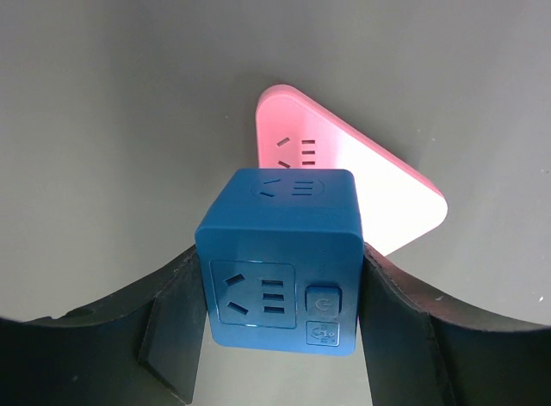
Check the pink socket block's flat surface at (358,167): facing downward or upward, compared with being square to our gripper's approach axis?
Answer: Up.
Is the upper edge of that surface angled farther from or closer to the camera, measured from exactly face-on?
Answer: Closer.
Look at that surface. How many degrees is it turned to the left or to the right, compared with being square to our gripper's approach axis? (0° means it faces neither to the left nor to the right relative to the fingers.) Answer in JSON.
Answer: {"direction": "right", "degrees": 2}
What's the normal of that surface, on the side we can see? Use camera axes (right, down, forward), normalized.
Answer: [0.00, 0.44, -0.90]
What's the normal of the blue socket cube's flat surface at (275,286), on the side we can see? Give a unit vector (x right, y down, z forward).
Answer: [-0.15, 0.38, -0.91]
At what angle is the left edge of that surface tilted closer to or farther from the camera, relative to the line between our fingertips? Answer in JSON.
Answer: {"direction": "farther", "degrees": 7}
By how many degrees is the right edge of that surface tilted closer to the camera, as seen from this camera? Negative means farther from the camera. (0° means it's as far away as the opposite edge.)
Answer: 10
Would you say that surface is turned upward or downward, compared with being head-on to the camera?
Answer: Down.
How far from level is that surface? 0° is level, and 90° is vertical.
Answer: 18°.
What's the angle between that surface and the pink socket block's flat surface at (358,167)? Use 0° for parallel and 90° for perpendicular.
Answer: 9°.
